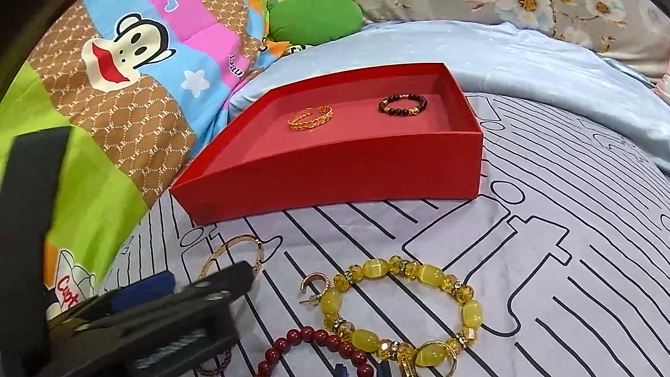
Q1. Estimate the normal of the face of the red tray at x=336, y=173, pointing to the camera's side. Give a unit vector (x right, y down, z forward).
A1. (-0.18, 0.64, -0.75)

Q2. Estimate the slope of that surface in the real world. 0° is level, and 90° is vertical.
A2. 89 degrees.

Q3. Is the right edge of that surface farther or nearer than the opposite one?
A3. Nearer.

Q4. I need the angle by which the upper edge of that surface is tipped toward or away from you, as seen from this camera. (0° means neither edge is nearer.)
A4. 37 degrees toward me.

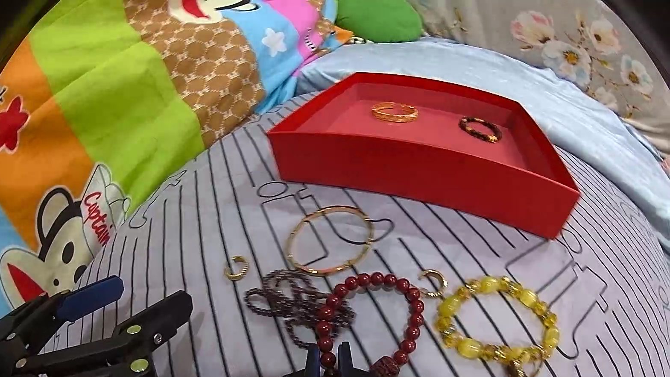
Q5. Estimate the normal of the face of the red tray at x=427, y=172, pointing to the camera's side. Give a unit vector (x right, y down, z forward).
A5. (-0.34, 0.61, -0.71)

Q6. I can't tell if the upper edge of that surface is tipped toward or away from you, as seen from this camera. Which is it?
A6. Toward me.

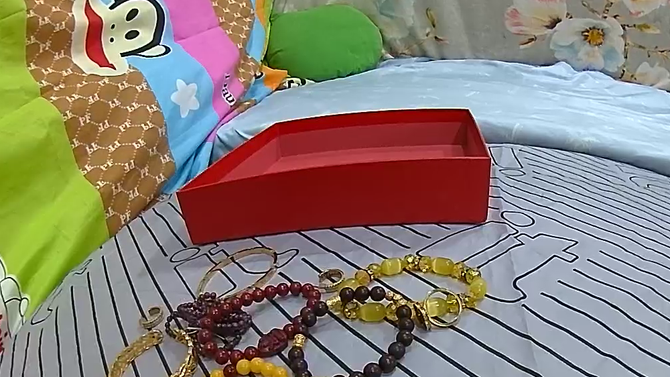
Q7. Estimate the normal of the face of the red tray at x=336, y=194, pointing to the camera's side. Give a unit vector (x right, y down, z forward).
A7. (-0.19, 0.37, -0.91)

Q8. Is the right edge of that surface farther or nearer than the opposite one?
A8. Nearer.

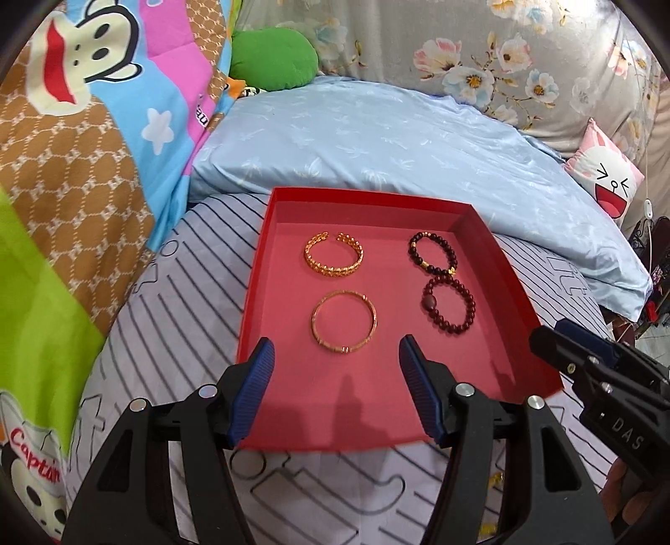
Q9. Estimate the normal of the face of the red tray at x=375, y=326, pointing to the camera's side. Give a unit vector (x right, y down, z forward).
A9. (0.09, -0.64, -0.76)

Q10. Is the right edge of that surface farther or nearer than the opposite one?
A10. Farther.

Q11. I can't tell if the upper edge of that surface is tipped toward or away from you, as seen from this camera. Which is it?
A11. Away from me.

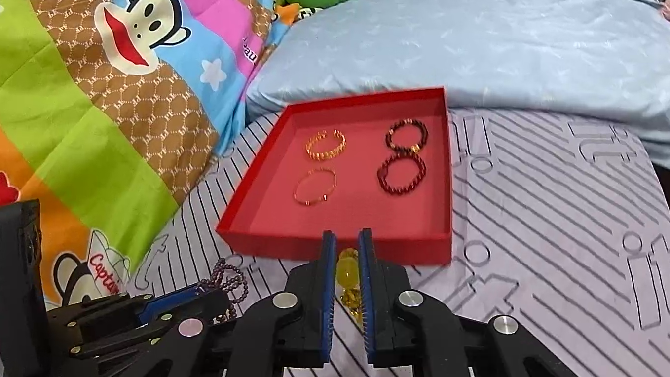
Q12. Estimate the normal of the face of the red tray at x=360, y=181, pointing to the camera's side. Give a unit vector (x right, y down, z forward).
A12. (-0.29, -0.66, -0.69)

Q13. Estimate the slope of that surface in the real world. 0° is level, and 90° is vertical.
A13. 0 degrees.

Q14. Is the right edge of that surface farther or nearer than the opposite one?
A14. Nearer.

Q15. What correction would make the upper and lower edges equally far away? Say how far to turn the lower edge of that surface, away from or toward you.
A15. Turn it 44 degrees away from me.

